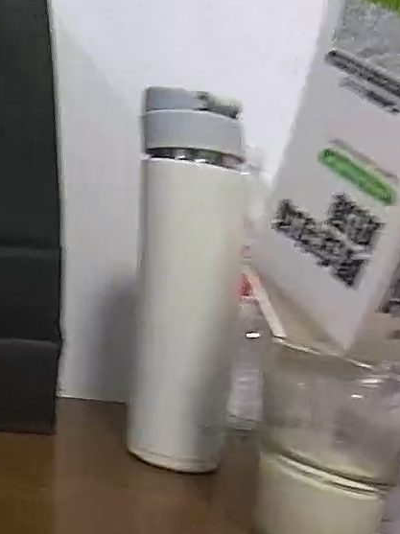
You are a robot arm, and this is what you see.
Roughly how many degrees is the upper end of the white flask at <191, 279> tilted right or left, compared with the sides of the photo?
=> 2° right
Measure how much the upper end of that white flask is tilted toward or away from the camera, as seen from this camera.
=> 2° toward
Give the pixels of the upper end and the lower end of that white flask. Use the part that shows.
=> <189, 89> and <174, 472>
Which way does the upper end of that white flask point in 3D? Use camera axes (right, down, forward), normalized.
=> (0.10, -0.99, -0.01)
